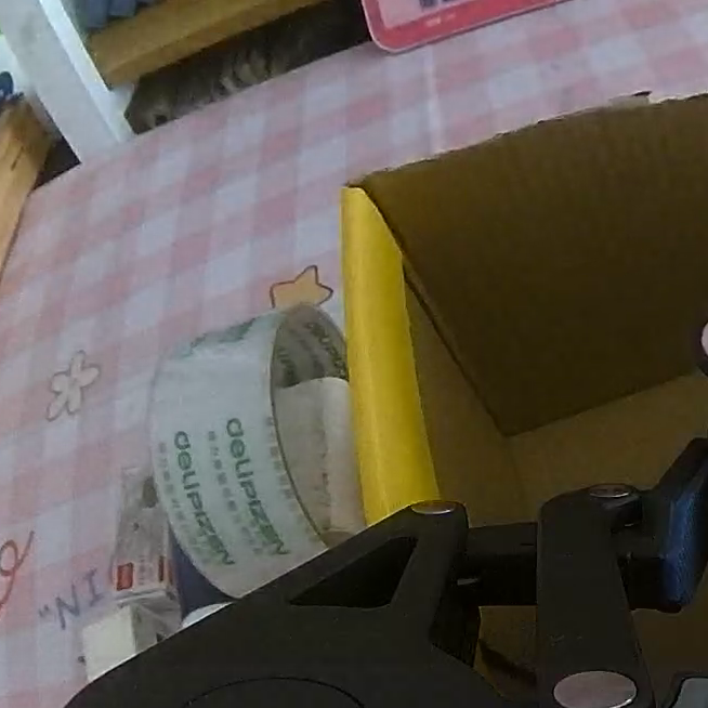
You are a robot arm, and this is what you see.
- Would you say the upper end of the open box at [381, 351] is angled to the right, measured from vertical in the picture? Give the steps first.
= Ends: upper [363, 187]; lower [411, 514]
Result: No.
